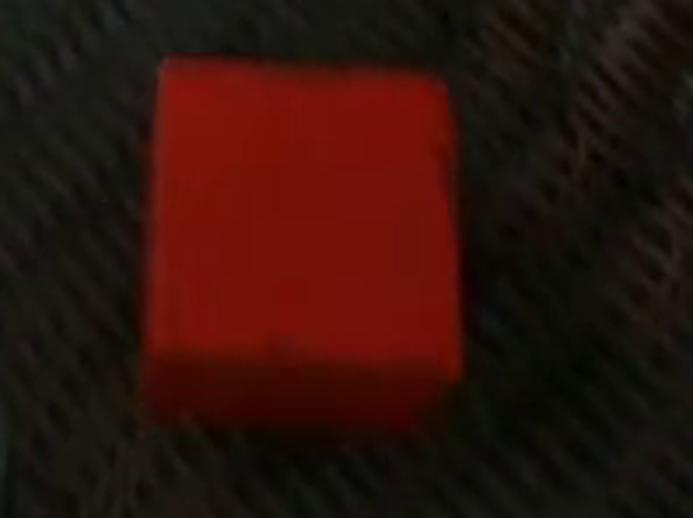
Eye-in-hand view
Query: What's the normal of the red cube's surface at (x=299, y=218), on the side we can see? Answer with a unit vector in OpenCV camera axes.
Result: [0.11, -0.28, -0.95]
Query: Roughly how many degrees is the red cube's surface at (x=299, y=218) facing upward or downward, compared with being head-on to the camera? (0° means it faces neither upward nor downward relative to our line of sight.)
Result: upward by 17 degrees
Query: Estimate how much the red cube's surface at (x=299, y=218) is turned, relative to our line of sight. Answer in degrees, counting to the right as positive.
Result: 6
